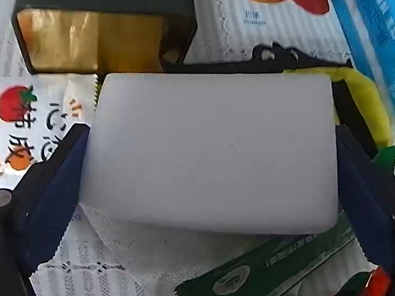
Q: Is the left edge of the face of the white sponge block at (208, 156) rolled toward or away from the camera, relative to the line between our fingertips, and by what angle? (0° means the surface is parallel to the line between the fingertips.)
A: away from the camera by 7°
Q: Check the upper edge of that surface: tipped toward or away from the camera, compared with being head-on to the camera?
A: away from the camera
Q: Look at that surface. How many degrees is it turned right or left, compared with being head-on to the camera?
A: left by 6°
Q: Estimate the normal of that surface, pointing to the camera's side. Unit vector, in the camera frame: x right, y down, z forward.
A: x=-0.14, y=-0.24, z=-0.96
